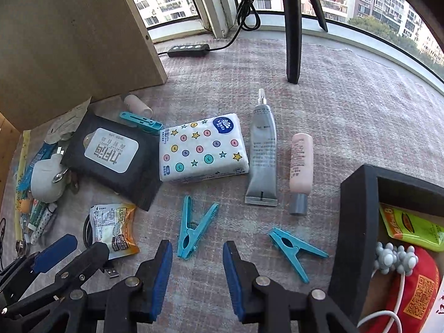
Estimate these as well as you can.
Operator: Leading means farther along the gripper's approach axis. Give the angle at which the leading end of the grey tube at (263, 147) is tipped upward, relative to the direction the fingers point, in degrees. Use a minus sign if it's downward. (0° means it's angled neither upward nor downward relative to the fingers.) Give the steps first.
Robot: Ends: upper (261, 88); lower (260, 206)
Axis, lower to upper (right, down, forward): [0.09, -0.96, 0.27]
Fingers: [-0.13, -0.10, 0.99]
Result: 69
